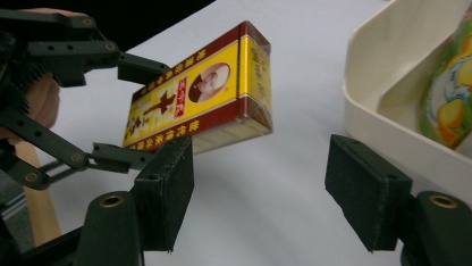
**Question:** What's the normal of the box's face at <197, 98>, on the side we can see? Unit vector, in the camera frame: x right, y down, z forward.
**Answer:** [-0.64, -0.29, -0.71]

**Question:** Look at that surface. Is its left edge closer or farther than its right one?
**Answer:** Farther

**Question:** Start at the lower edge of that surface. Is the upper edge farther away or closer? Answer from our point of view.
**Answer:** Farther away

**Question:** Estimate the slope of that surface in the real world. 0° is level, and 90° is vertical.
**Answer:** 32°

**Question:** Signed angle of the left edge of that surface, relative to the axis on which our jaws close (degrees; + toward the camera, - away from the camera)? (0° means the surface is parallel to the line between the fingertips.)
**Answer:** -39

